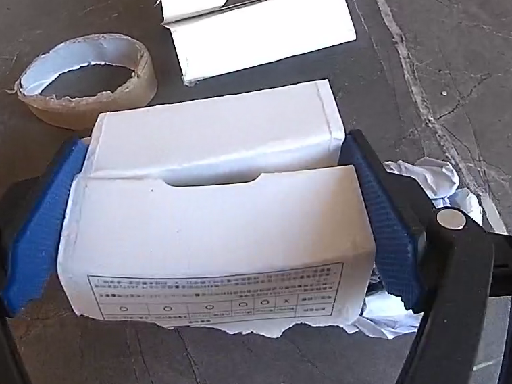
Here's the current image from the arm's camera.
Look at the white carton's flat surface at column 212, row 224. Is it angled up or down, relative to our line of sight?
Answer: Up
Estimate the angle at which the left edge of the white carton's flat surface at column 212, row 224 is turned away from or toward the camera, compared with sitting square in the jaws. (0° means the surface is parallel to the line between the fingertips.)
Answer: 5 degrees away
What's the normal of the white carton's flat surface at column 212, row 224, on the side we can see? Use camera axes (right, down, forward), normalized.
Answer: x=0.00, y=-0.52, z=-0.85
